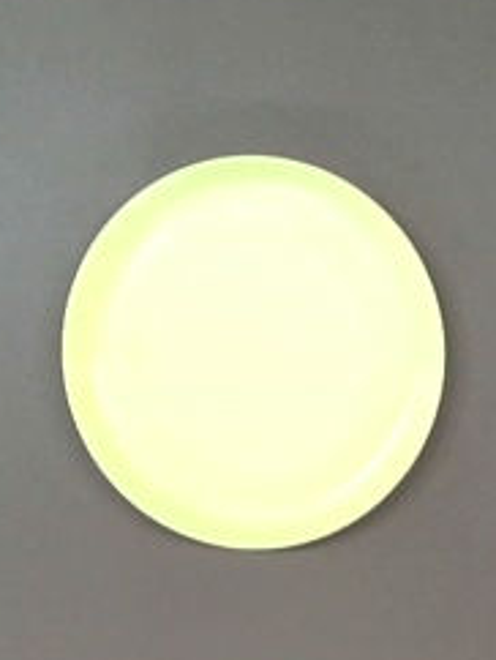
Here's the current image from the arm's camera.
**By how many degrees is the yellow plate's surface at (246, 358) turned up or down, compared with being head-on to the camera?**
0°

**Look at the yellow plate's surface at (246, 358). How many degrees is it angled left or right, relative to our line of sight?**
left by 6°

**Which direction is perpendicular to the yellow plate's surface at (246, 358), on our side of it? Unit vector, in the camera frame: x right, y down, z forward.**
x=-0.10, y=-0.03, z=-1.00

